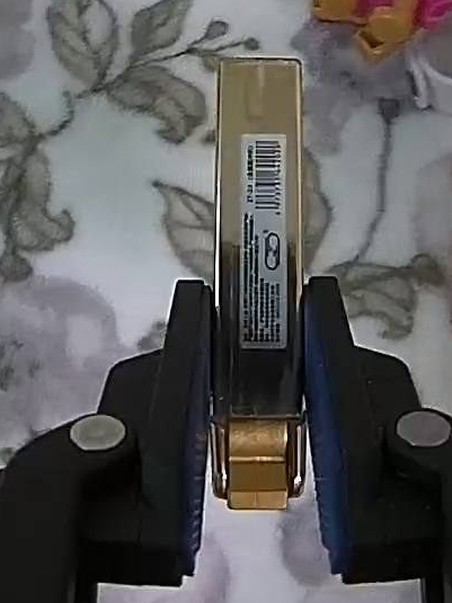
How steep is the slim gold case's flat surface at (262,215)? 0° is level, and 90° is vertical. 7 deg
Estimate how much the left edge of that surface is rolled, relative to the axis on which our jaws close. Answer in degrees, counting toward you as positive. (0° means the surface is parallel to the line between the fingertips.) -1
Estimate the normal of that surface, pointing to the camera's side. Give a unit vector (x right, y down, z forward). [-0.03, -0.05, -1.00]
